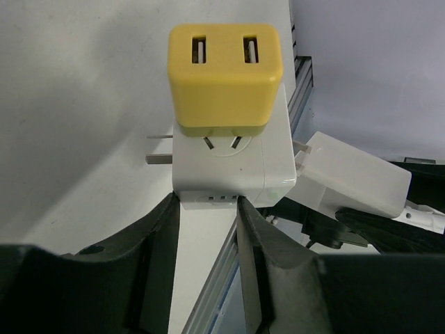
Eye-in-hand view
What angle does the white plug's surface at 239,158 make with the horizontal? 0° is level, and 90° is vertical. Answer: 63 deg
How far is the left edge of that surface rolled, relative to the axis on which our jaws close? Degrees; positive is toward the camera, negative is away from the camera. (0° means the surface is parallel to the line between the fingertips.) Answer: 3
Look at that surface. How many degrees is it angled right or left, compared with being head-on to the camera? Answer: 7 deg right
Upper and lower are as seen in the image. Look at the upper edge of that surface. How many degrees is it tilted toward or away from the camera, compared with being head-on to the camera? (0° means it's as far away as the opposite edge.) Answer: 16 deg away from the camera
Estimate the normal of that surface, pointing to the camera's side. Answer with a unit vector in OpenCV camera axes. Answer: [0.06, -0.24, -0.97]
